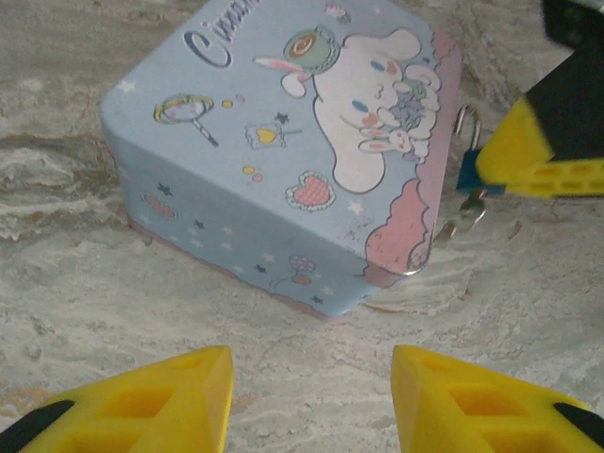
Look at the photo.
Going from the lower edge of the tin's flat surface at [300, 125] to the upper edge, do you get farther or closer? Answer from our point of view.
Farther.
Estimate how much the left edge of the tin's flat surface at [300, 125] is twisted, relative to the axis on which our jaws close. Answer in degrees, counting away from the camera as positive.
-19
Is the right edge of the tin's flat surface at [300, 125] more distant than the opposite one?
Yes.
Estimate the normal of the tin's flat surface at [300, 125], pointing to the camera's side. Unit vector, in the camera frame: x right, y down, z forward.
(0.30, -0.46, -0.84)
